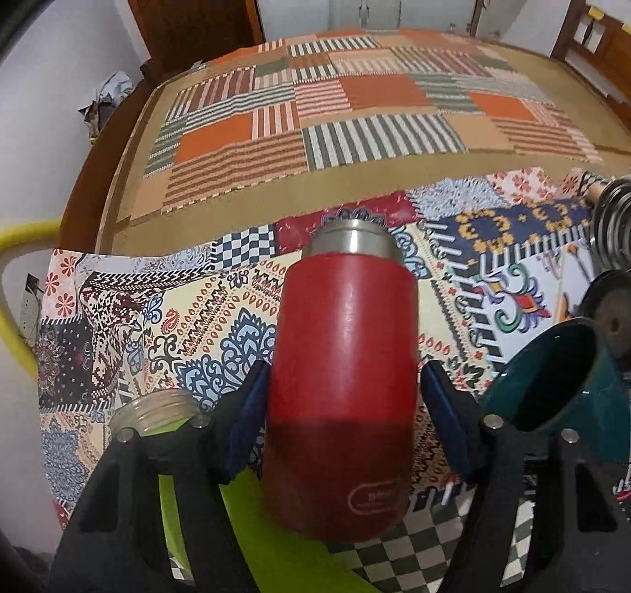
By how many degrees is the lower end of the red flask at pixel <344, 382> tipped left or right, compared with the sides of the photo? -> Left by 2°.
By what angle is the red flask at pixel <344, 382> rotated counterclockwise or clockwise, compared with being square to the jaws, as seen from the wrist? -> Clockwise by 2°.
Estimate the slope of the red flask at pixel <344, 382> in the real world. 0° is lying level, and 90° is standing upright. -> 0°.
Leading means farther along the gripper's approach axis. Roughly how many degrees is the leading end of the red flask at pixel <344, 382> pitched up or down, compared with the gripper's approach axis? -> Up by 56°.
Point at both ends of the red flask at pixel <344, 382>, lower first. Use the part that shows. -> <339, 541> and <349, 220>
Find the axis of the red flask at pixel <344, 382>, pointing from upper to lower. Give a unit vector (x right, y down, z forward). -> (-0.07, 0.95, -0.31)
